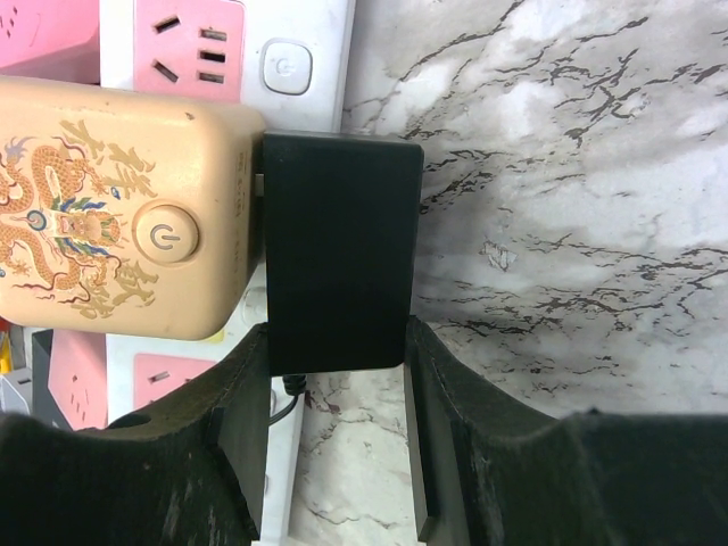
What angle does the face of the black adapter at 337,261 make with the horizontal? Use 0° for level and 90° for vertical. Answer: 47°
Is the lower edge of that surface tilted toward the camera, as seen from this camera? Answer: no
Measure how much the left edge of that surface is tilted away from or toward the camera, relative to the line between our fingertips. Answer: toward the camera by 10°
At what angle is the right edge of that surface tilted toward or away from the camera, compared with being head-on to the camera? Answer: away from the camera by 7°
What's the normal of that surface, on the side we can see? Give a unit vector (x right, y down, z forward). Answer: [0.17, 0.37, -0.91]
